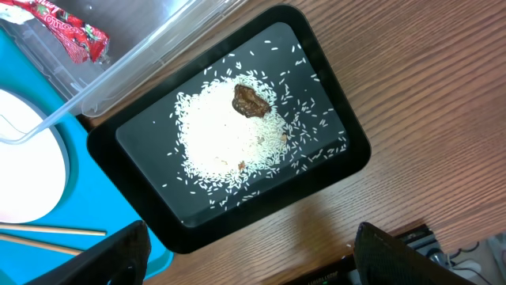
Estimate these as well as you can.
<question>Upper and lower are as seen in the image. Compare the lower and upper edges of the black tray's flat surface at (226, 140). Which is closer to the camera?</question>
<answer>upper</answer>
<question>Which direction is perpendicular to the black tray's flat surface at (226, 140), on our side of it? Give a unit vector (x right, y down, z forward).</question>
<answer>[-0.06, 0.31, -0.95]</answer>
